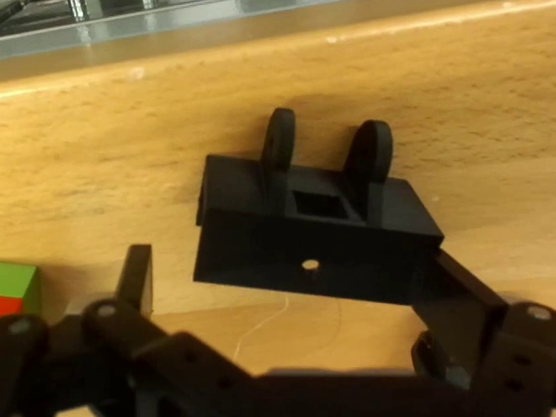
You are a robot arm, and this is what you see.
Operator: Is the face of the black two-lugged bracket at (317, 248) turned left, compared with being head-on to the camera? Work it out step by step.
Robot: Normal (right, down, forward): (0.10, 0.49, -0.87)
Result: No
